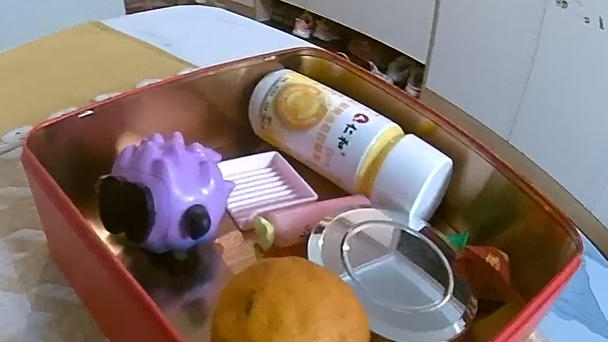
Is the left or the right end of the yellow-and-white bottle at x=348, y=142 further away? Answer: left
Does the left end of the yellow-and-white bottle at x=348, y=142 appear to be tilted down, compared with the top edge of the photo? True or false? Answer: false
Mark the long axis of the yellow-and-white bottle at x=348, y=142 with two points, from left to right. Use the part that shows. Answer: x=251, y=93 and x=441, y=200
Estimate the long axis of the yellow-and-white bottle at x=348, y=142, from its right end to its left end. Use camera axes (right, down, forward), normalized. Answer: x=-0.78, y=-0.44, z=0.44
